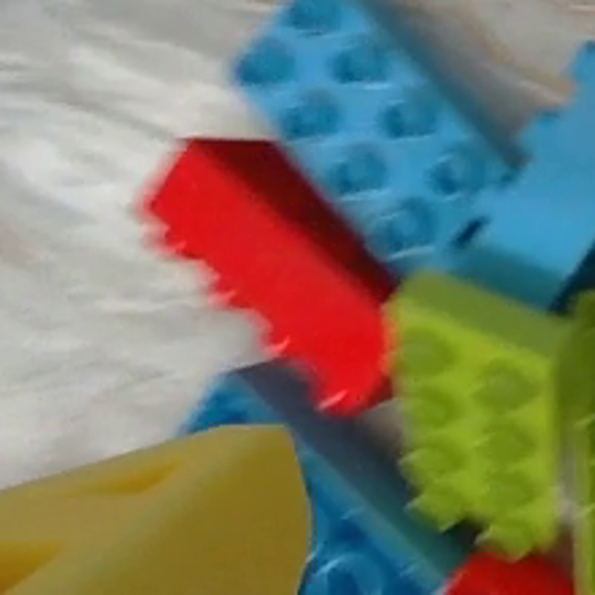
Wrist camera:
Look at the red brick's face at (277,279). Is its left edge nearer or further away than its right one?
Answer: Further away
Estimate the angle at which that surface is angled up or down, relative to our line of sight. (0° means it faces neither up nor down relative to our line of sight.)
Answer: 8° down
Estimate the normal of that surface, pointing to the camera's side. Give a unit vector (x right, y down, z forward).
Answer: [-0.59, 0.12, -0.80]
